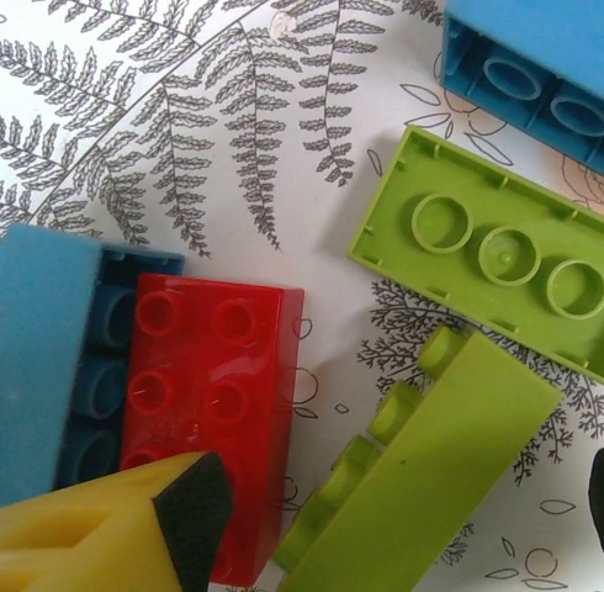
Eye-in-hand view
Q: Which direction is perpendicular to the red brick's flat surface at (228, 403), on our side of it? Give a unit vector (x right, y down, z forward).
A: x=-0.24, y=0.06, z=-0.97
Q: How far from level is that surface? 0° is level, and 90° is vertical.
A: 4 degrees
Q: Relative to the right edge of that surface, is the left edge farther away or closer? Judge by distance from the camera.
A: farther away
